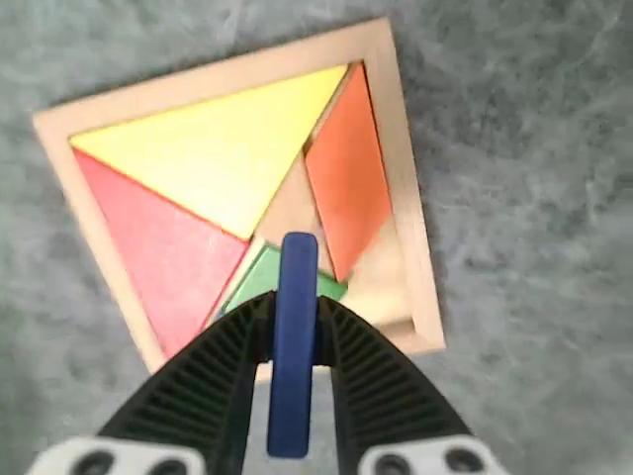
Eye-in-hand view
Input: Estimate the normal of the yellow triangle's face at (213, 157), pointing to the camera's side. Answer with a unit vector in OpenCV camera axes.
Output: [-0.05, 0.36, -0.93]
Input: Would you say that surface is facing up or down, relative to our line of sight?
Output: down
